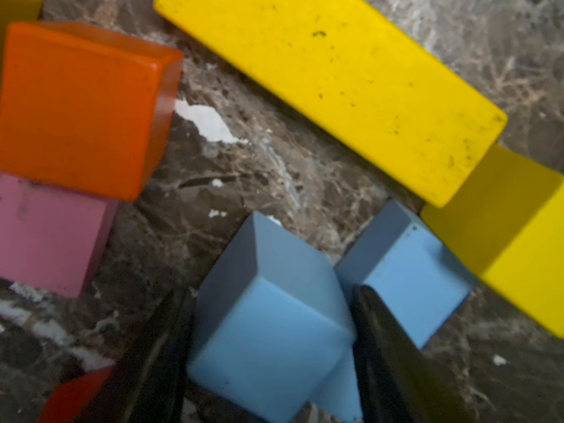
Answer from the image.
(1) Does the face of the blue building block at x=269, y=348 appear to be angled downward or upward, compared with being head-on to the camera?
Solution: Down
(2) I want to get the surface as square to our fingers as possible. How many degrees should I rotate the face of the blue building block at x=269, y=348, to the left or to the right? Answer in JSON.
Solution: {"turn": "left", "degrees": 3}
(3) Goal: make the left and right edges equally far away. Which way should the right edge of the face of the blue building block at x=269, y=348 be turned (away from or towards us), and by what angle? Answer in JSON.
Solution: {"turn": "towards", "degrees": 5}
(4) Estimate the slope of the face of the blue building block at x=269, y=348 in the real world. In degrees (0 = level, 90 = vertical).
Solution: 1°
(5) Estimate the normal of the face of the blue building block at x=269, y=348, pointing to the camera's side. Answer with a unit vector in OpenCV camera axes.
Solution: [0.10, 0.46, -0.88]
